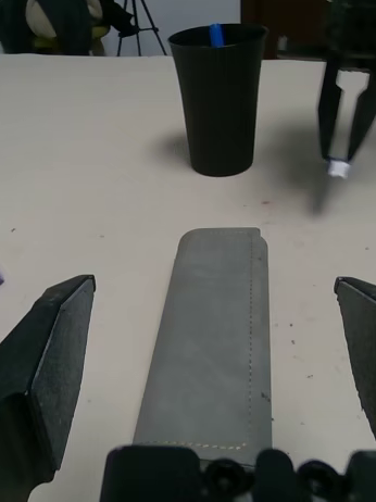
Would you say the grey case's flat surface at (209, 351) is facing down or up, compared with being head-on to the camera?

up

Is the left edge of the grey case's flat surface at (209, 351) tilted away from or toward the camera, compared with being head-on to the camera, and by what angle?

4 degrees away from the camera

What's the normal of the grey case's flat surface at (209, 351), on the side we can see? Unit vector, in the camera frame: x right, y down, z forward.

[-0.10, -0.77, -0.64]

